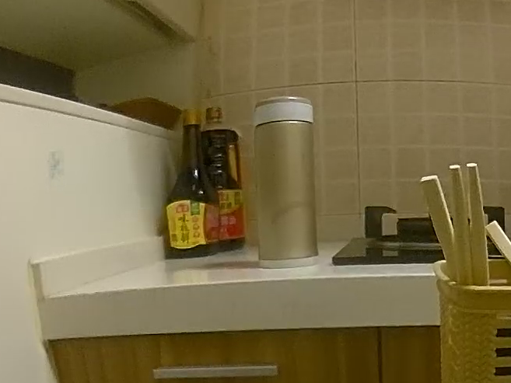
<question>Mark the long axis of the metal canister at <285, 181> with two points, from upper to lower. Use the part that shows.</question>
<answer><286, 97> and <286, 265></answer>
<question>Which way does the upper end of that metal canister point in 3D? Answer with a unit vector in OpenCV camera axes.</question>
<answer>(-0.02, -1.00, 0.07)</answer>
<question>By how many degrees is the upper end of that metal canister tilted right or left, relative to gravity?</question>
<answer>right by 3°</answer>
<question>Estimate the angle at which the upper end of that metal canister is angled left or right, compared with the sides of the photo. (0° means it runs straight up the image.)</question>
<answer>0°</answer>
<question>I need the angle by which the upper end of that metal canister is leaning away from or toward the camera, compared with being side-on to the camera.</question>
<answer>away from the camera by 5°</answer>
